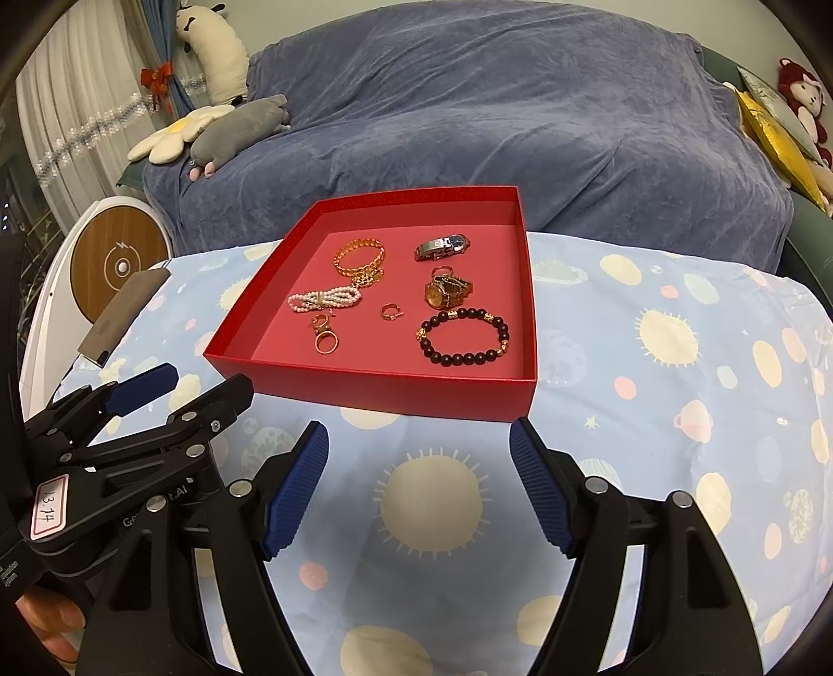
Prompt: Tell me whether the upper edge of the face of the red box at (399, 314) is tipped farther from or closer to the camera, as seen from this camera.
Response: Farther

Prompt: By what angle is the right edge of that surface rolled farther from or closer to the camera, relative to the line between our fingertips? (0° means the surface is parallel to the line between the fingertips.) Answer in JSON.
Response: {"direction": "closer", "degrees": 10}

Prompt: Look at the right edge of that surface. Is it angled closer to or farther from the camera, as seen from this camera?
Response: Closer

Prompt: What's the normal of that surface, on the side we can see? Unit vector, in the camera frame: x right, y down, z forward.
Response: (-0.17, -0.63, -0.76)

